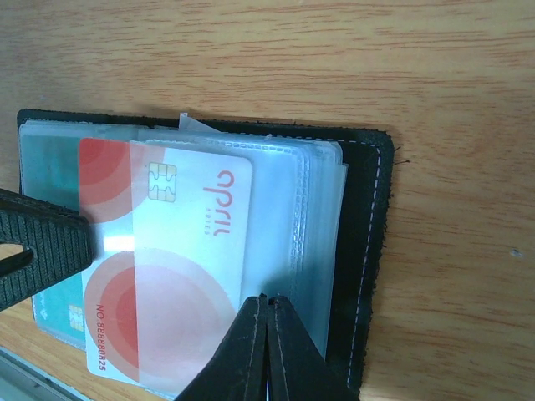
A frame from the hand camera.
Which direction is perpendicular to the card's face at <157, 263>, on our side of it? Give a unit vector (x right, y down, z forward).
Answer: [-0.24, 0.21, -0.95]
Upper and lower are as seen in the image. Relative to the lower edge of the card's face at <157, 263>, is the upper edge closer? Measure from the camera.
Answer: Yes
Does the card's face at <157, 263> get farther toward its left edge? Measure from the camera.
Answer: Yes
